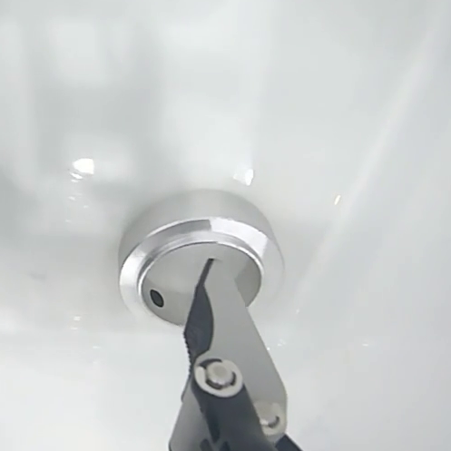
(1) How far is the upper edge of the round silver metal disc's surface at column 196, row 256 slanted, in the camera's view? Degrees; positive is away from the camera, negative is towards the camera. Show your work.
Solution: Normal (right, down, forward): (0.11, 0.61, -0.79)
Result: -41
